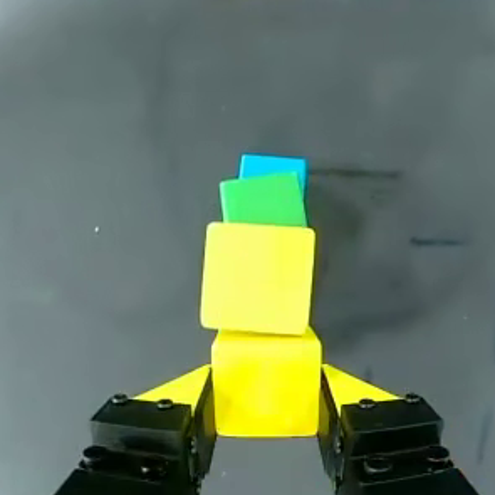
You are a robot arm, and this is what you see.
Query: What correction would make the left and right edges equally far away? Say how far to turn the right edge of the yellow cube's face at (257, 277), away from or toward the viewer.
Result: Turn it 5° away from the viewer
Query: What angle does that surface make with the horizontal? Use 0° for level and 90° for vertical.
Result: 1°
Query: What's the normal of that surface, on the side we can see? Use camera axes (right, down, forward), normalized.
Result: (-0.11, -0.08, -0.99)
